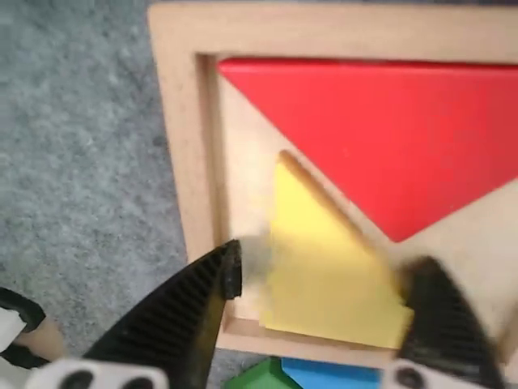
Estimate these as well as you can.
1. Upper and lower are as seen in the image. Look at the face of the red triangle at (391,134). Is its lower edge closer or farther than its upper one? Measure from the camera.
Farther.
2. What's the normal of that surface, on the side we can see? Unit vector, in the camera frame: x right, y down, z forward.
(-0.14, 0.55, -0.82)
